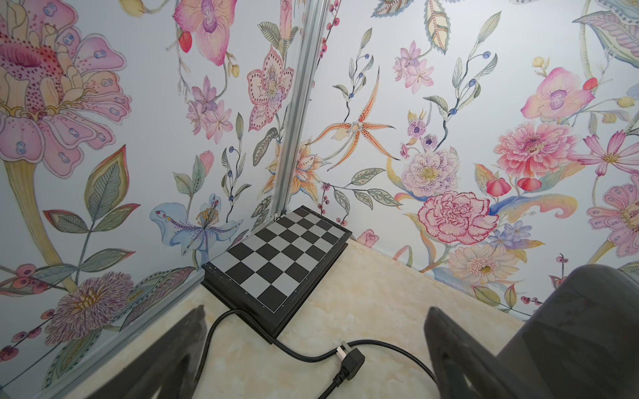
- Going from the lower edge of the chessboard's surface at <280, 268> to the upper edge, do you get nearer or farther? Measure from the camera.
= Farther.
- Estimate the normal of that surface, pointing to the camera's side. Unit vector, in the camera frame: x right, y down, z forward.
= [0.25, -0.87, -0.43]
